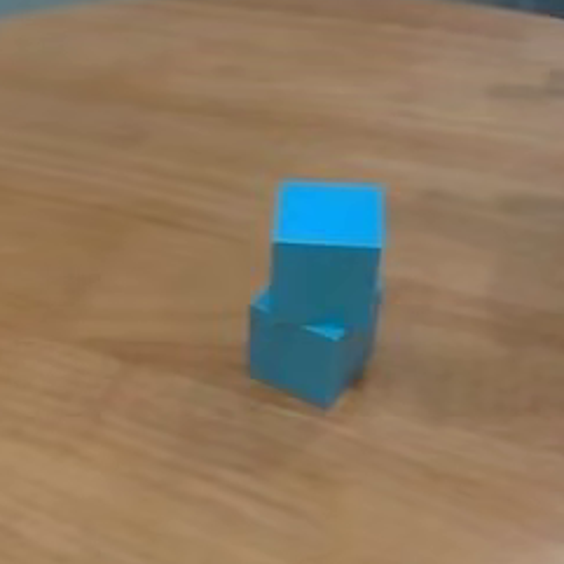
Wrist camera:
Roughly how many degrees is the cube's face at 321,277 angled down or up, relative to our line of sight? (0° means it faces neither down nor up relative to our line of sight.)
down by 39 deg
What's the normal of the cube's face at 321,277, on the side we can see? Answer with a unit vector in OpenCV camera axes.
[-0.07, 0.64, -0.77]
